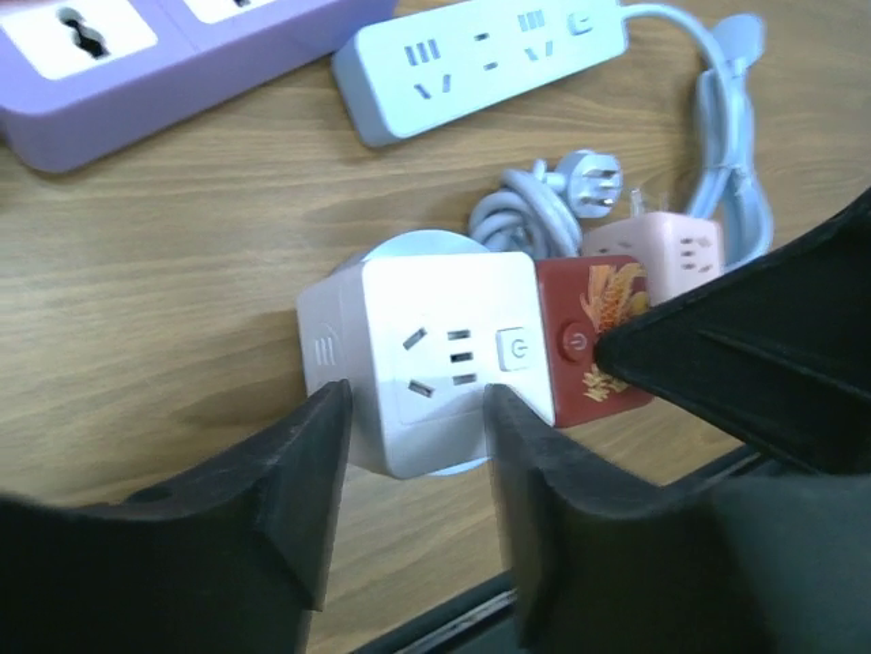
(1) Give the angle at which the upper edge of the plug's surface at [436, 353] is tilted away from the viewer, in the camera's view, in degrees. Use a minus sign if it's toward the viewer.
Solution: 2
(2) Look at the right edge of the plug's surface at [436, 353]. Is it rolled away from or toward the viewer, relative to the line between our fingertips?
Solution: away
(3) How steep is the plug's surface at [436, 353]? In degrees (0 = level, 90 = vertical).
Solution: 5°
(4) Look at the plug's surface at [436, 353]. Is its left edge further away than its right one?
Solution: no
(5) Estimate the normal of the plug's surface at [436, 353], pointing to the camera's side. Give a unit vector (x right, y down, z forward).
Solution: [0.44, -0.07, -0.89]
